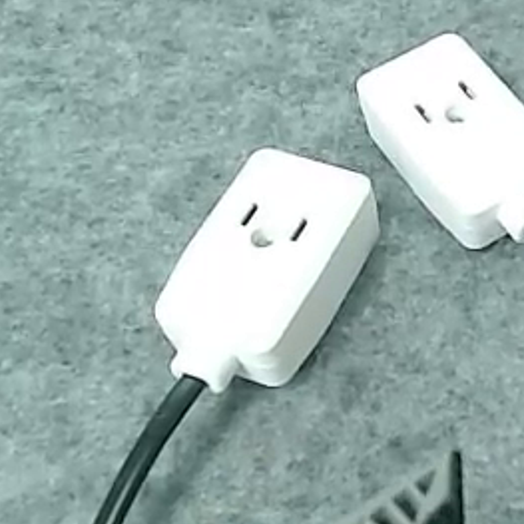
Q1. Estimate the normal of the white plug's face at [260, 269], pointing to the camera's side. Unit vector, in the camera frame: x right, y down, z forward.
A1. (-0.27, -0.47, -0.84)

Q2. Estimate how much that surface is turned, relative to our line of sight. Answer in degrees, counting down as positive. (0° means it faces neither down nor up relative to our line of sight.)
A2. -29

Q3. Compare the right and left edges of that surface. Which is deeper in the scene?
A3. Left.

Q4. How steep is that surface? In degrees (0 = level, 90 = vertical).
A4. 3 degrees.

